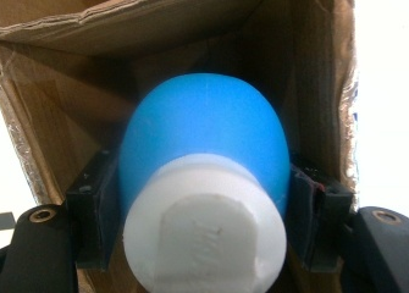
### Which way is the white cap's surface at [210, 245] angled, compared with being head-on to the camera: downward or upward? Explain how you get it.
Normal (right, down, forward): (0.04, 0.17, -0.98)
Result: Down.

